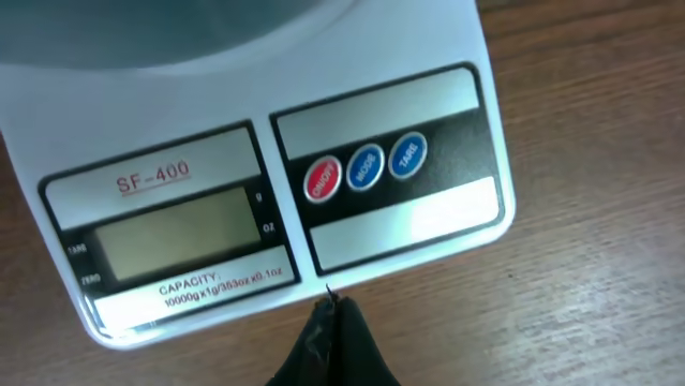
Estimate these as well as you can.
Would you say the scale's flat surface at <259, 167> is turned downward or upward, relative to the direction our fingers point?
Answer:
Up.
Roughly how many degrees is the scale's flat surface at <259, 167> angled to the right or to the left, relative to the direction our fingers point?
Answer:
5 deg right.
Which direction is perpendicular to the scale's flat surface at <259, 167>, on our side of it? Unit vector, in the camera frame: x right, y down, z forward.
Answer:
x=0.08, y=0.14, z=-0.99
